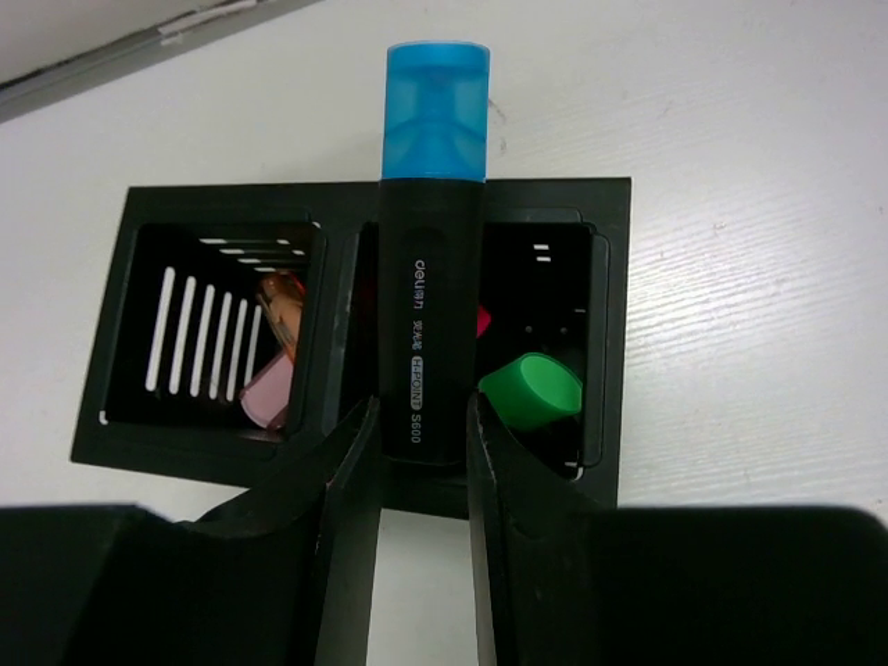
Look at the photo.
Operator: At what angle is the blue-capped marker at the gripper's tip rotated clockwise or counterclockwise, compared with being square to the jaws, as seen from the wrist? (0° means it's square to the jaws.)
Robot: Clockwise by 3 degrees
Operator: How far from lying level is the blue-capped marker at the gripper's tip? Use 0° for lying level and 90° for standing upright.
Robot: 18 degrees
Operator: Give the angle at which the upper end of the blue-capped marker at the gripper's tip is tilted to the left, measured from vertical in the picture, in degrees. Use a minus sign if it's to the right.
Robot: -1
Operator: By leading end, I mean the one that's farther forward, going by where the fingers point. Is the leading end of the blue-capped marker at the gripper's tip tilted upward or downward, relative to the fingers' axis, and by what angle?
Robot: Upward by 47 degrees
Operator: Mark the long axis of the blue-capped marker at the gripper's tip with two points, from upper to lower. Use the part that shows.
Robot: (437, 41) and (429, 464)
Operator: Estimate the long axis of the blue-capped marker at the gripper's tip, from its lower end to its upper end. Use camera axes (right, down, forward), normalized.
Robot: x=0.02, y=-0.99, z=-0.11
